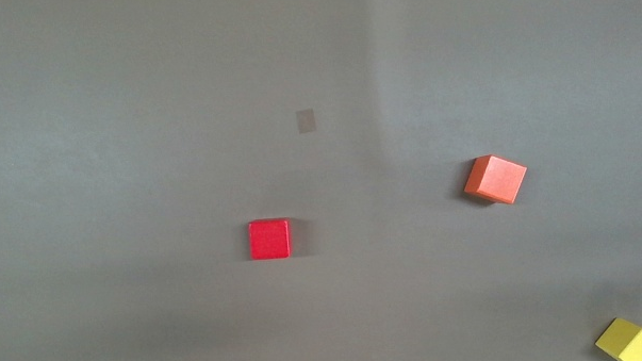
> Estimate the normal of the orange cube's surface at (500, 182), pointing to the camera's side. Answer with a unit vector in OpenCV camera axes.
(0.01, -0.02, -1.00)
